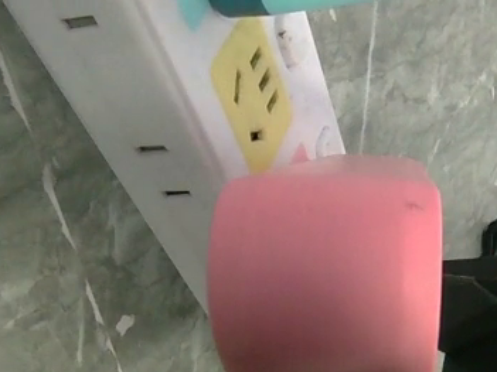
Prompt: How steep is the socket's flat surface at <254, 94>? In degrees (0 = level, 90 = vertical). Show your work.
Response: Normal (right, down, forward): x=0.74, y=0.08, z=-0.67
Up: x=0.69, y=0.05, z=-0.72
Result: 4°

